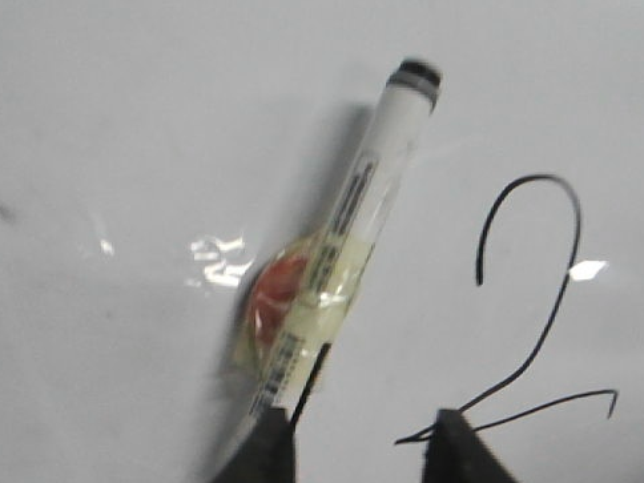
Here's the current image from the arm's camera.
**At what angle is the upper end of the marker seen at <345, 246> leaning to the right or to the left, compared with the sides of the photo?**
right by 23 degrees

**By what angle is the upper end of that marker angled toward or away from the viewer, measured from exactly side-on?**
away by 5 degrees

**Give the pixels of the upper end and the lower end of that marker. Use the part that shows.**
<423, 62> and <268, 427>

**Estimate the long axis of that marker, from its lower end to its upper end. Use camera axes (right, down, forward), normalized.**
[0.39, -0.92, 0.08]

